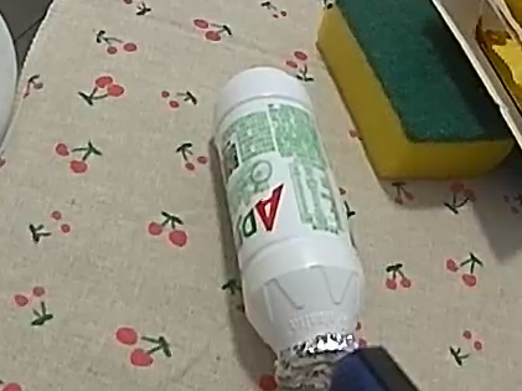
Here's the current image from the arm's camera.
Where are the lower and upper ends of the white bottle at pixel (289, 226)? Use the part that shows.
(322, 384) and (248, 70)
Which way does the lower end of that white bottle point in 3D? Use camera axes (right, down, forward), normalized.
x=0.19, y=0.79, z=-0.58
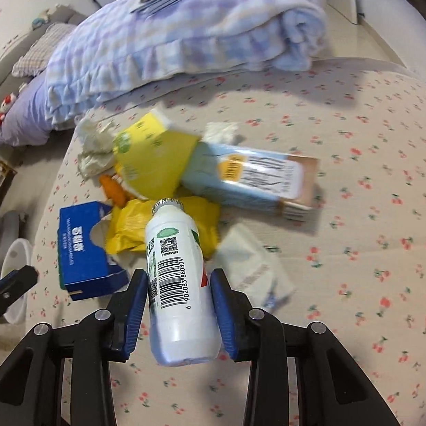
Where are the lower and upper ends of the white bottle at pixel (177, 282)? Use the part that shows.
(188, 364) and (166, 198)
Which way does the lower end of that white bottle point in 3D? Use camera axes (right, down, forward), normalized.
x=0.22, y=0.77, z=-0.61
